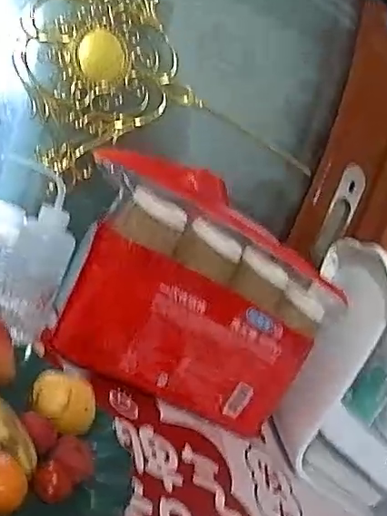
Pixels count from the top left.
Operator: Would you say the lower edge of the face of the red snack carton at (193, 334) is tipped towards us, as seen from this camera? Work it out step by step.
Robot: Normal (right, down, forward): [0.33, 0.37, -0.87]
Result: no
